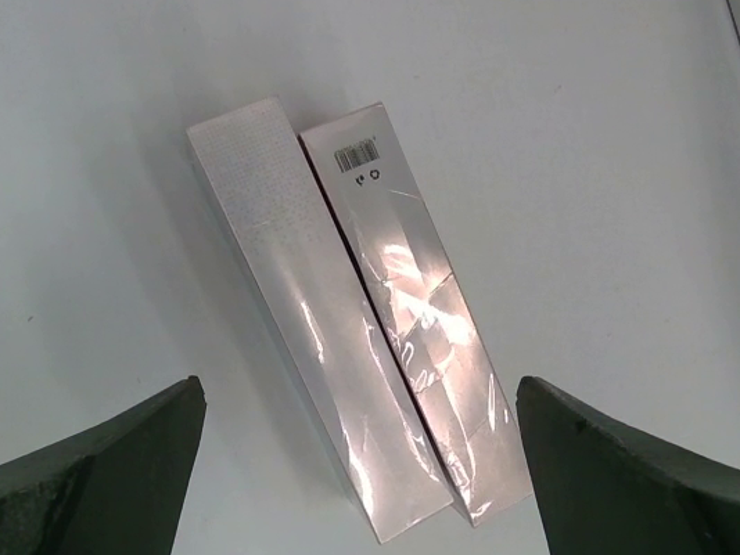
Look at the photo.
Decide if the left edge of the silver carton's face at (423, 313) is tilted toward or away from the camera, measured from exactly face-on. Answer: Toward
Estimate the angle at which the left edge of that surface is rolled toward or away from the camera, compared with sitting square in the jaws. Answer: 16° toward
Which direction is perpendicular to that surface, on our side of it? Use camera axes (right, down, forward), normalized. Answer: [0.28, -0.06, -0.96]
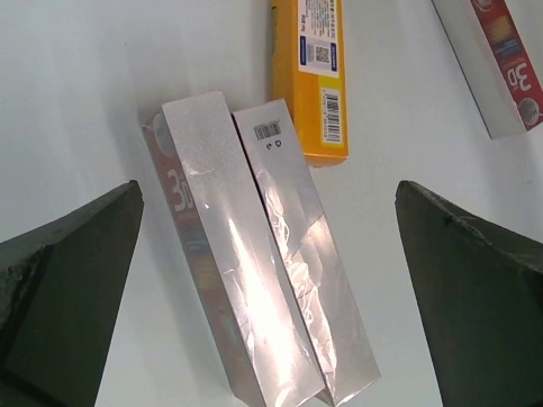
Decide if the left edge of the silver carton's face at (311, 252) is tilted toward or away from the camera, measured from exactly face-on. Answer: Toward
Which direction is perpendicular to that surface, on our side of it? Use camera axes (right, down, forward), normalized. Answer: [0.46, -0.08, -0.89]
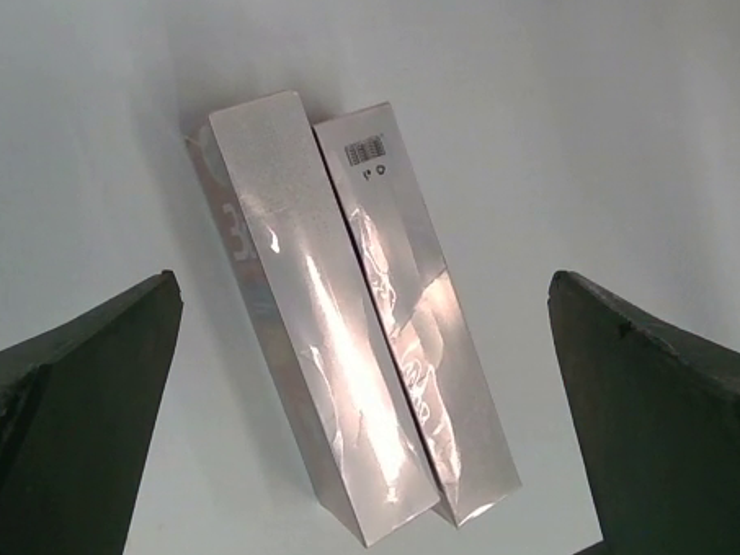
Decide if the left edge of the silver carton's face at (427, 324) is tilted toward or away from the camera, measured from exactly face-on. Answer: Toward
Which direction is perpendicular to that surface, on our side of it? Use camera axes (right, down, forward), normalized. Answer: [0.43, 0.01, -0.90]
